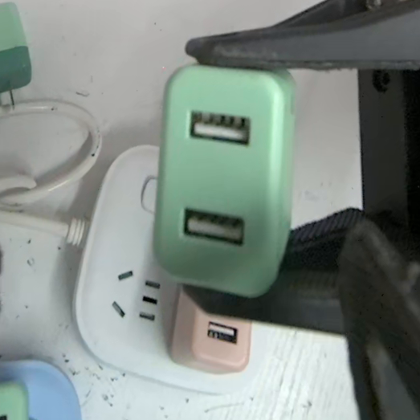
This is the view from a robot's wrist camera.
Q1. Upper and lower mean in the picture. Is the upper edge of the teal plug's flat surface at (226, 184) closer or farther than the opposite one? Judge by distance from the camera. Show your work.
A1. Normal (right, down, forward): [-0.19, 0.29, -0.94]
Result: closer

